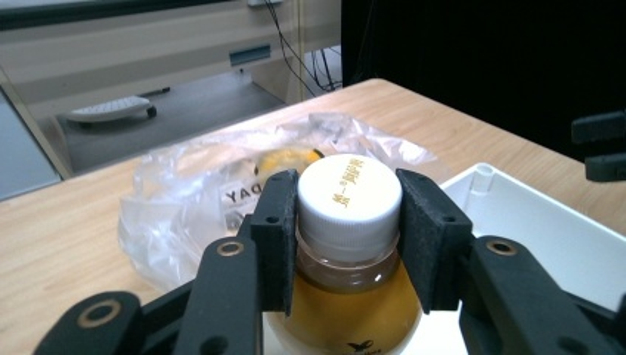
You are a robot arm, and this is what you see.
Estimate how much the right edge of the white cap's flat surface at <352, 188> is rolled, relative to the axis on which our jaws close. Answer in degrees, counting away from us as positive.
1
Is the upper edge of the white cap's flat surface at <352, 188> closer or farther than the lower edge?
Farther
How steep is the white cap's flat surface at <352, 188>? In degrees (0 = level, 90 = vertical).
1°
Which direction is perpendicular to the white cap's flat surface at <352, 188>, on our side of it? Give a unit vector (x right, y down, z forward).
(0.02, -0.78, -0.63)
